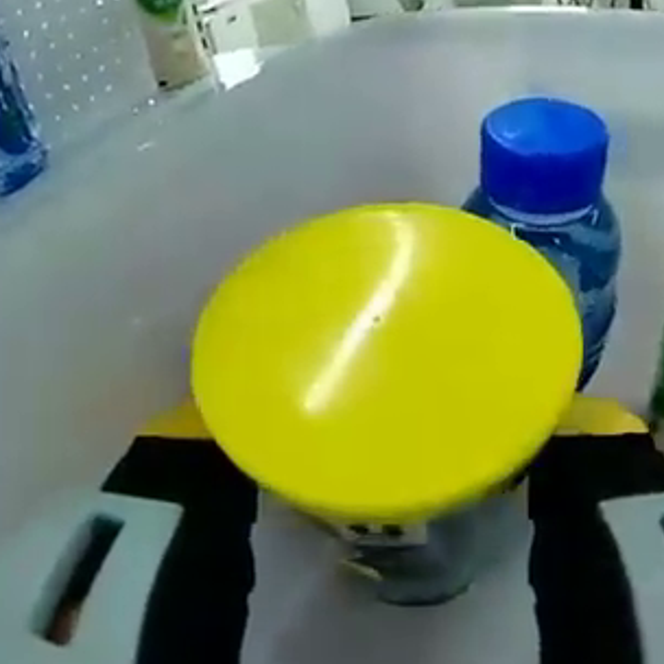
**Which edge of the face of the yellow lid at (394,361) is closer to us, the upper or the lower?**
Lower.

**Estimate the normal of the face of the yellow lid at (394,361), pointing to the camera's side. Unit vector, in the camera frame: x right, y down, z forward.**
[-0.13, -0.60, -0.79]

